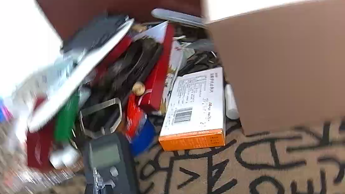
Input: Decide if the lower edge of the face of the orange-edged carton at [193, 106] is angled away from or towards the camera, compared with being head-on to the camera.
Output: Towards the camera
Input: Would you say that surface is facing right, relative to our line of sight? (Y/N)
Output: N
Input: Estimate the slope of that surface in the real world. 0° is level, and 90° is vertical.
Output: 0 degrees
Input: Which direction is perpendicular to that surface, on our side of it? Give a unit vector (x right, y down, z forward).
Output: (-0.36, -0.76, -0.54)
